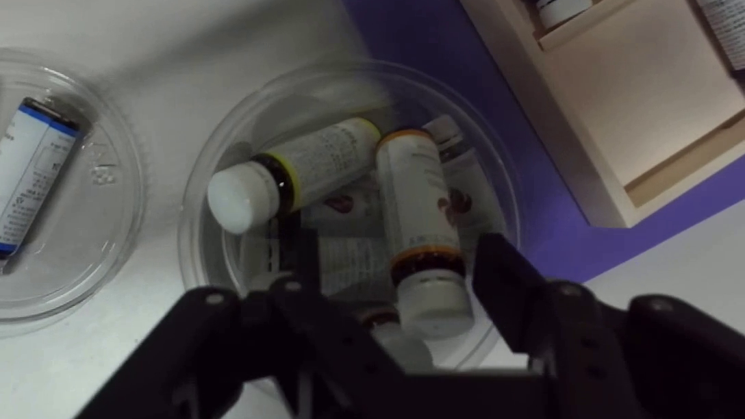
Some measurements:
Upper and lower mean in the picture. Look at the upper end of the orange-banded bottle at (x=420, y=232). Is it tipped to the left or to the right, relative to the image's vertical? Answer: left
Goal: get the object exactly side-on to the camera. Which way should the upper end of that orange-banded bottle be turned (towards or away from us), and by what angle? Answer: turn it towards us by 34°
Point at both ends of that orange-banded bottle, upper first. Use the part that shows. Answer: (x=400, y=130) and (x=442, y=338)
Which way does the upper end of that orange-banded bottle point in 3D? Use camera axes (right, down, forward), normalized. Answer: (-0.11, -0.81, 0.58)
